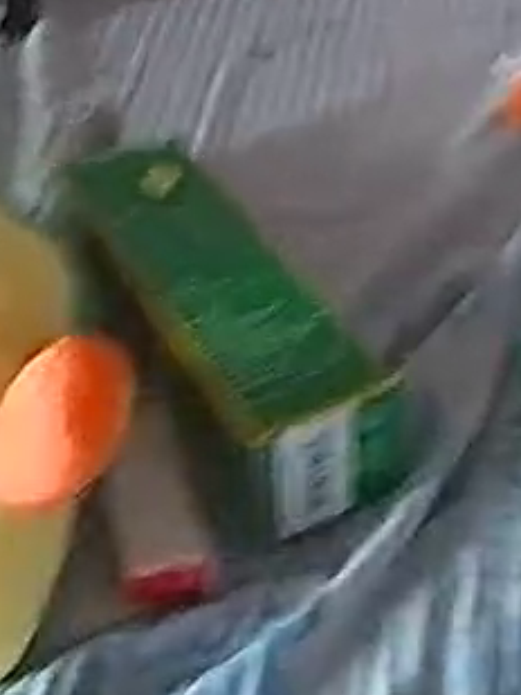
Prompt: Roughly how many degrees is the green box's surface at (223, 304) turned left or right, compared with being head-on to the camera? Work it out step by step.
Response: Normal (right, down, forward): [0.00, -0.72, -0.70]
Result: 1° left

